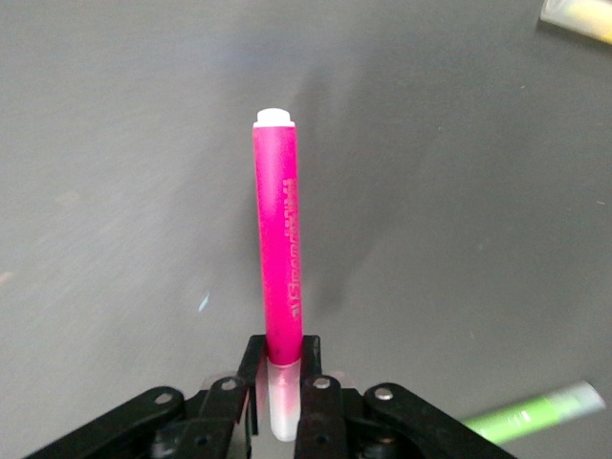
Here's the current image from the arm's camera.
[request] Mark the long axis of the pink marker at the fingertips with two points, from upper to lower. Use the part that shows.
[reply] (274, 108) and (288, 440)
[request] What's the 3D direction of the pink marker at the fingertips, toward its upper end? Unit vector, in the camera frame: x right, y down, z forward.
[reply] [-0.02, -0.97, -0.24]
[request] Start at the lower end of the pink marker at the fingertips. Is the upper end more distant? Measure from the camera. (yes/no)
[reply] no
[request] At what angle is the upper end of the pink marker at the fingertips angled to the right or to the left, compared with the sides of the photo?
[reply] 2 degrees left
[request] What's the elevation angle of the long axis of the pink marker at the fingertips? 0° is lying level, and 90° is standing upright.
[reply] 2 degrees
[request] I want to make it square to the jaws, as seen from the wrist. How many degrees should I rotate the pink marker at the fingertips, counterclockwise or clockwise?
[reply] 0 degrees
